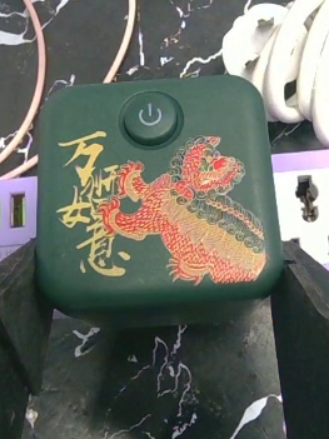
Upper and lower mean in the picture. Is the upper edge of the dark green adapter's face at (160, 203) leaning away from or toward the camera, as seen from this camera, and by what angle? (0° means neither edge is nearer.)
17° away from the camera
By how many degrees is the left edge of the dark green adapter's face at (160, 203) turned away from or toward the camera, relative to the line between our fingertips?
1° away from the camera
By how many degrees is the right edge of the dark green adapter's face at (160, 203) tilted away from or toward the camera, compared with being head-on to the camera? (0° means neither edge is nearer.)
4° toward the camera
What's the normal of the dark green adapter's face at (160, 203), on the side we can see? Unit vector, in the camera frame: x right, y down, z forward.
[-0.06, -0.26, -0.96]
